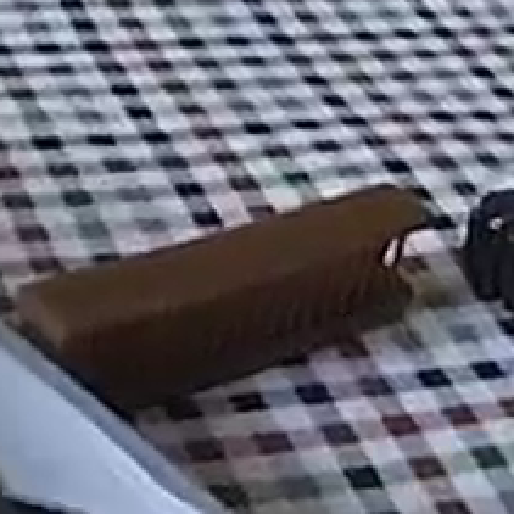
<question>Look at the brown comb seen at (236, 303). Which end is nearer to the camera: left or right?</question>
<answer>Left</answer>
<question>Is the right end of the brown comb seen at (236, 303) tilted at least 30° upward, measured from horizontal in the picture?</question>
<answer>No</answer>
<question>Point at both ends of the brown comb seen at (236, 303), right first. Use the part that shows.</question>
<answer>(441, 234) and (27, 366)</answer>
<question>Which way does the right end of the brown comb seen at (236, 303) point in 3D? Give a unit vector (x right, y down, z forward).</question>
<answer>[0.73, -0.20, 0.65]</answer>
